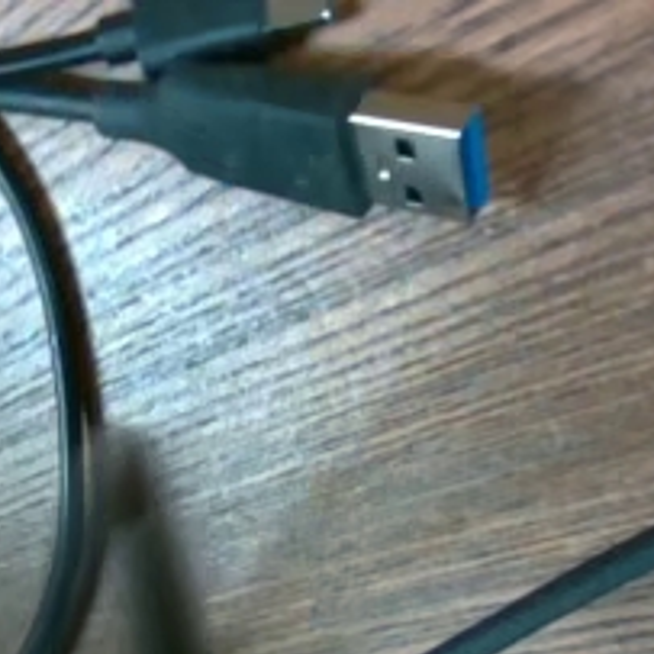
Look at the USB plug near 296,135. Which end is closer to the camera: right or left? right
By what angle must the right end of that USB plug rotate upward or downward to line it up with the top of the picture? turn it up by 11°
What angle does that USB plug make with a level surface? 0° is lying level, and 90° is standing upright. 4°
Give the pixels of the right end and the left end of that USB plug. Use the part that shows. 494,173 and 98,99
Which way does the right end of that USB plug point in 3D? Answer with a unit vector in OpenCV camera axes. (0.88, 0.25, -0.40)
